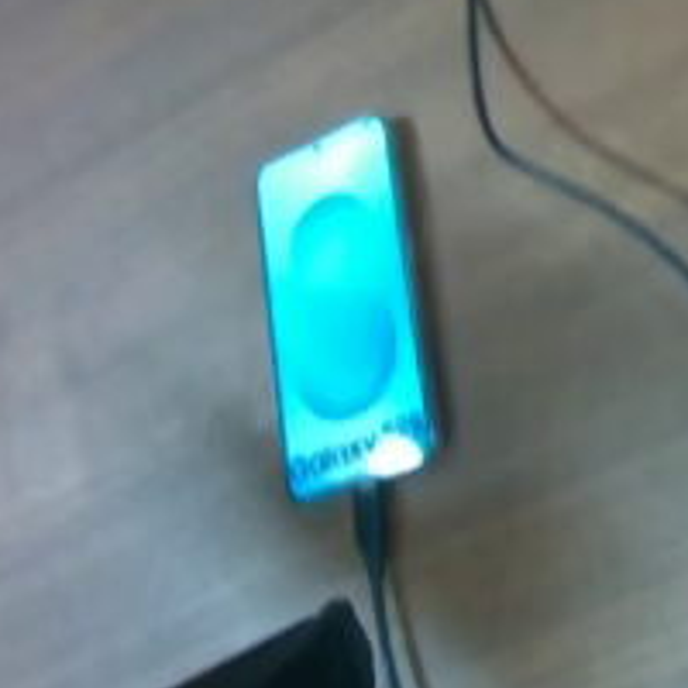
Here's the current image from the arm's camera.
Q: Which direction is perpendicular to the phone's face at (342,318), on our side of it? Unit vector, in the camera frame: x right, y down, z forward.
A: [-0.68, -0.18, -0.71]
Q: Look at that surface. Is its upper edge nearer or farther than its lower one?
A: Farther
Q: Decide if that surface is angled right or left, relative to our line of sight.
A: Left
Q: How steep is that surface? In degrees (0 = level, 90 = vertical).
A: 1 degree
